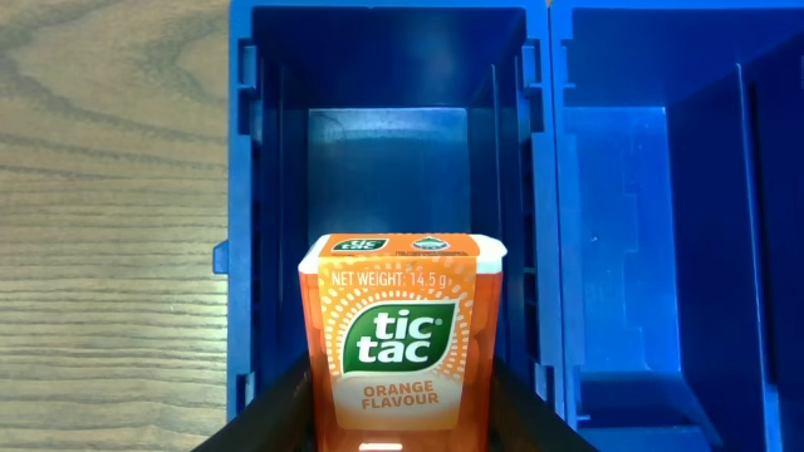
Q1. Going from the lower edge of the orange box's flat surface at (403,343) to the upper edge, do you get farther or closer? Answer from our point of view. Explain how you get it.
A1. Normal (right, down, forward): x=0.03, y=0.24, z=-0.97
Result: Closer

